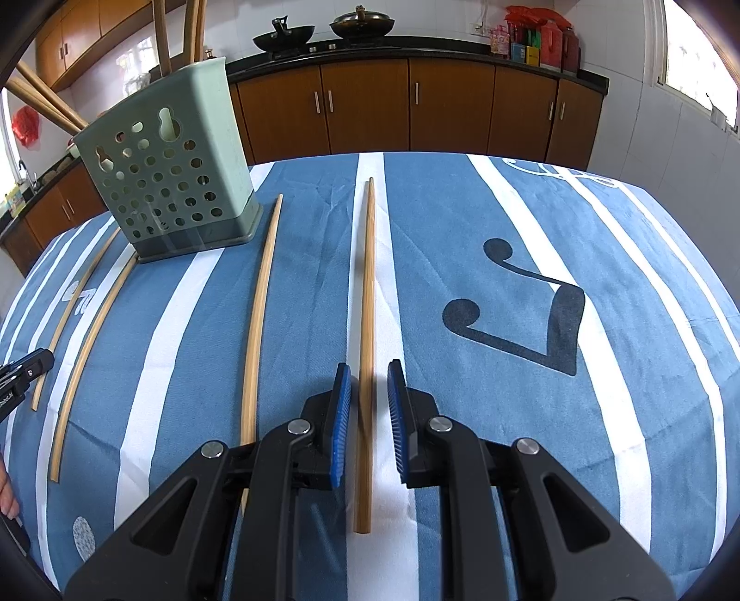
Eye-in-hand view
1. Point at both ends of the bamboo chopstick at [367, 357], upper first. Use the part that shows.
[371, 177] and [362, 533]
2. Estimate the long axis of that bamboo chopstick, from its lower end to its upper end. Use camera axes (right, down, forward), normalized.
x=0.02, y=-0.77, z=0.64
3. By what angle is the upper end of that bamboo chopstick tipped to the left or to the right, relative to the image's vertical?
right by 1°
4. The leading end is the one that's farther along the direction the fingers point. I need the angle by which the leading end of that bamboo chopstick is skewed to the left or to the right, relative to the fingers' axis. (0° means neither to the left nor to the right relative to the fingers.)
right by 1°
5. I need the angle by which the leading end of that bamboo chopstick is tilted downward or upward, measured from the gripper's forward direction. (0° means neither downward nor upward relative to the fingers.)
up by 36°
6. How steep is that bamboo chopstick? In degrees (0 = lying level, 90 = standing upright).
1°
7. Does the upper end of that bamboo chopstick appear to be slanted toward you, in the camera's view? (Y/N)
N
